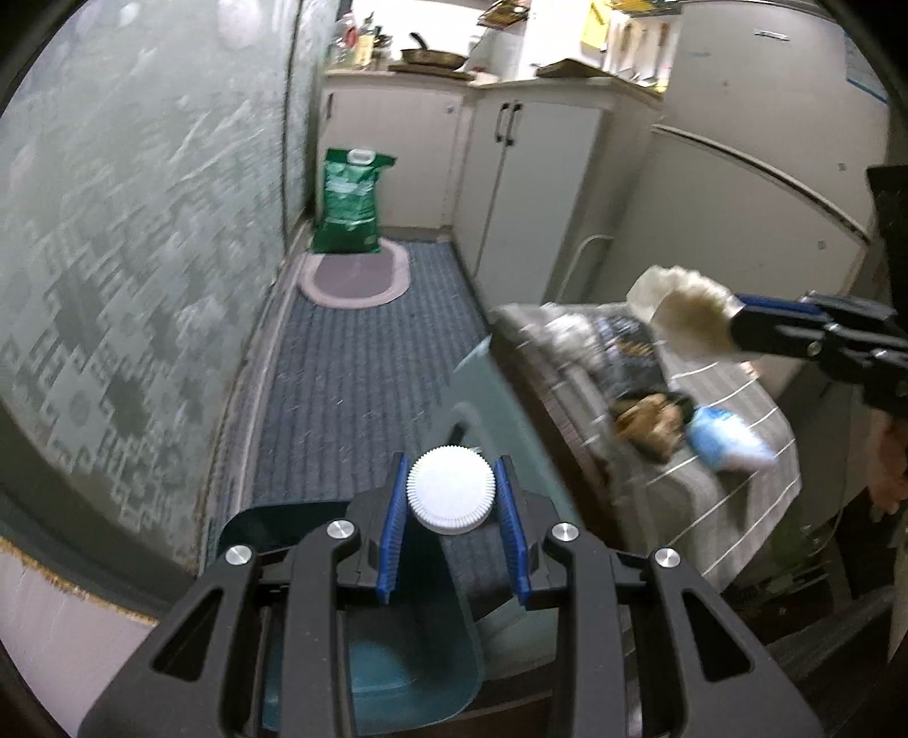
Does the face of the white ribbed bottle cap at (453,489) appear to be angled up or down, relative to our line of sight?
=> up
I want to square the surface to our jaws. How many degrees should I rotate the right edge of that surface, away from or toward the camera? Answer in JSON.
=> {"turn": "away", "degrees": 5}
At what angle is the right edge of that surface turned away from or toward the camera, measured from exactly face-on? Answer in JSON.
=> {"direction": "toward", "degrees": 4}
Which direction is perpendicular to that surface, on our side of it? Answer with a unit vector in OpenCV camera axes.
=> [-0.06, -0.69, -0.72]
